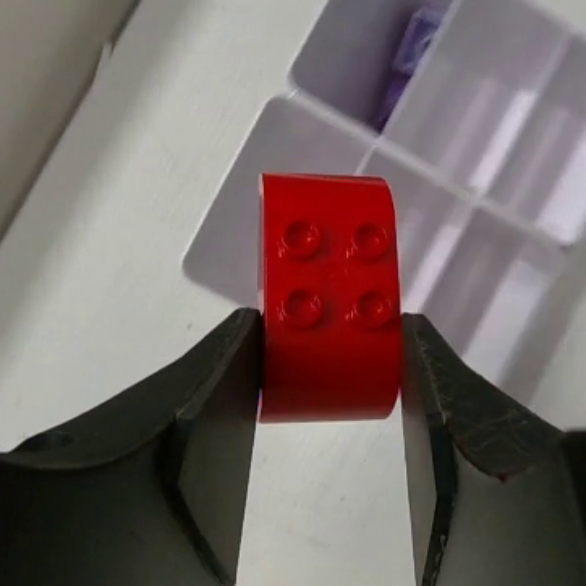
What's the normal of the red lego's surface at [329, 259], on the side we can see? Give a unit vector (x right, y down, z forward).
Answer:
(0.06, -0.24, -0.97)
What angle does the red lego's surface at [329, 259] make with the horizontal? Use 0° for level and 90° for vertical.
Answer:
24 degrees
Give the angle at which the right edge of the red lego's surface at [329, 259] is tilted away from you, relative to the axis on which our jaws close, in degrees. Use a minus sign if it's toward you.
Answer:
9
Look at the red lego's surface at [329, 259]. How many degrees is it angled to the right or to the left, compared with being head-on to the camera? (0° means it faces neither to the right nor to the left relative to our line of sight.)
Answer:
7 degrees right
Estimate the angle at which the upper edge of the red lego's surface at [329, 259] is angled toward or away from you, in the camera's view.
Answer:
17 degrees away
